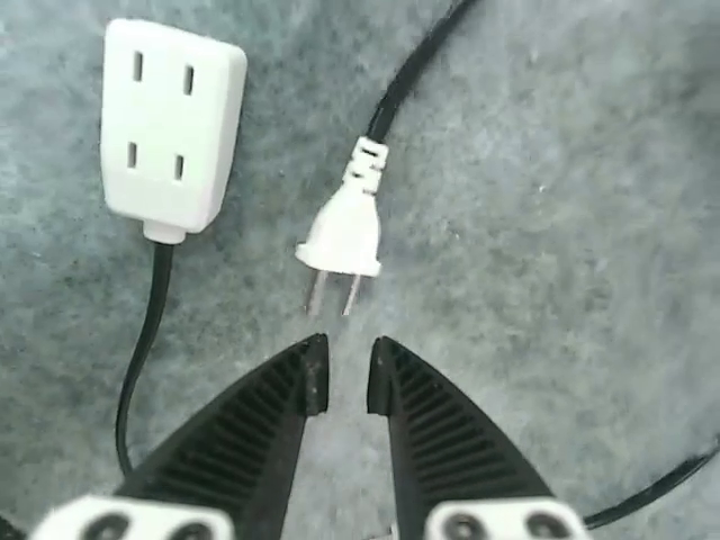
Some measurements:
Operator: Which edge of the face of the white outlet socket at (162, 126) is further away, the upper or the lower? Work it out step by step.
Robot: Normal (right, down, forward): x=-0.02, y=0.39, z=-0.92
Result: the lower edge
